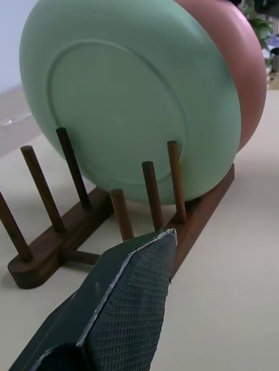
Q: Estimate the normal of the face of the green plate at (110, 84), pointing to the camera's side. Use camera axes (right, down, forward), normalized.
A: [-0.50, 0.50, -0.71]
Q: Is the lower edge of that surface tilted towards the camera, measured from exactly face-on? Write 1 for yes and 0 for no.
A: 0
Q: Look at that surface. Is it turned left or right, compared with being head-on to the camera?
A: Left
